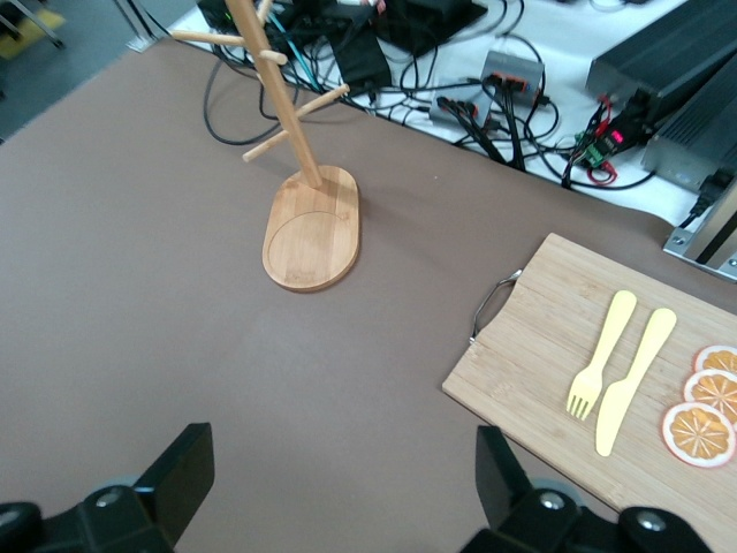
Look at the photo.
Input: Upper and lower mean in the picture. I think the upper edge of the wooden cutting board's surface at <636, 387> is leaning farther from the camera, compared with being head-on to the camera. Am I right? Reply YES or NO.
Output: YES
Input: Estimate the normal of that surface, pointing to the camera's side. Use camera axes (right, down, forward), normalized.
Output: x=-0.20, y=-0.50, z=-0.84
